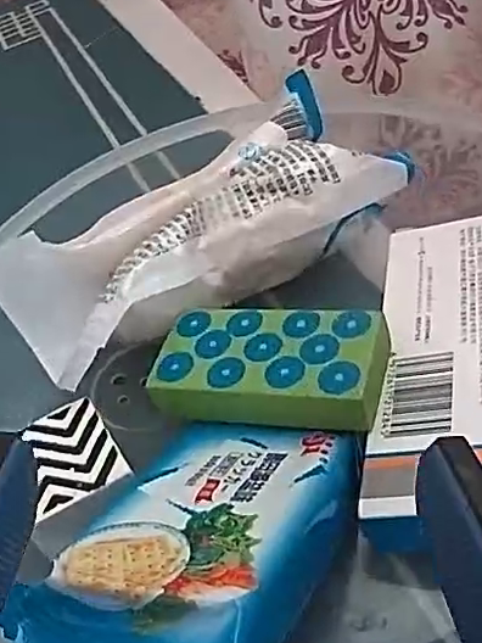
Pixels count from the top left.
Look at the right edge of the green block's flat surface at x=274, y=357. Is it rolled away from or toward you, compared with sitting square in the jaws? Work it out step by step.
Normal (right, down, forward): [-0.31, -0.66, -0.69]
Line between the fingertips: [1.00, 0.00, 0.03]
Result: toward
